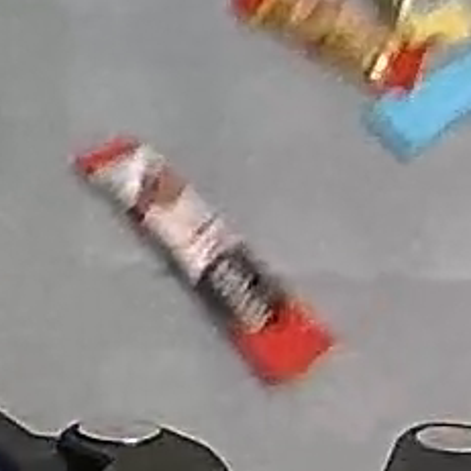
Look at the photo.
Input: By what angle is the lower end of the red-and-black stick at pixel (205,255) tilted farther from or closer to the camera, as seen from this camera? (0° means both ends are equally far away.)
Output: 23 degrees closer
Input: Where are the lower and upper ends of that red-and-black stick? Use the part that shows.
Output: (311,374) and (96,137)
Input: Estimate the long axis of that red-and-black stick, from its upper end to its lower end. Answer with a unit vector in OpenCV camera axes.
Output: (0.65, 0.66, -0.38)
